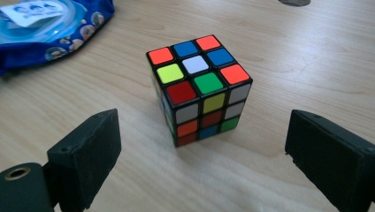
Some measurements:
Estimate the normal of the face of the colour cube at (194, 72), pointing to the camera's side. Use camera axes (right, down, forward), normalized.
(-0.02, -0.57, -0.82)
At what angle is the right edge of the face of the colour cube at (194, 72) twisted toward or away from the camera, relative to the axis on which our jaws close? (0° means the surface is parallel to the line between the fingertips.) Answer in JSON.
{"direction": "toward", "degrees": 2}
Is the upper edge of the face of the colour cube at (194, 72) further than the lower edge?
Yep
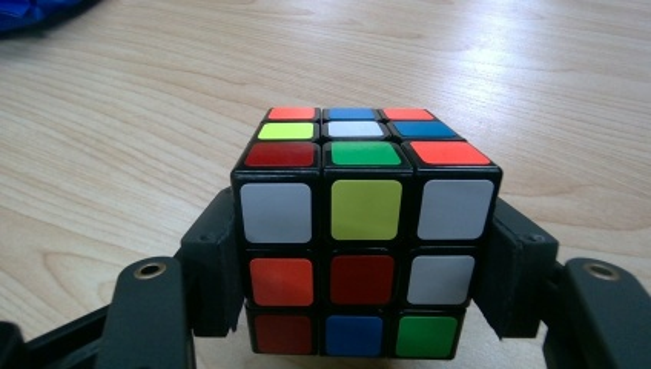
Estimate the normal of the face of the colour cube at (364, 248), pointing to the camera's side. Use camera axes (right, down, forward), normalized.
(0.01, 0.36, -0.93)
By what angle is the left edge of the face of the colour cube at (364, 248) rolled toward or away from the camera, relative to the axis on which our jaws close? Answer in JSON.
{"direction": "none", "degrees": 0}
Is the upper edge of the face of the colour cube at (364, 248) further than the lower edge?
Nope
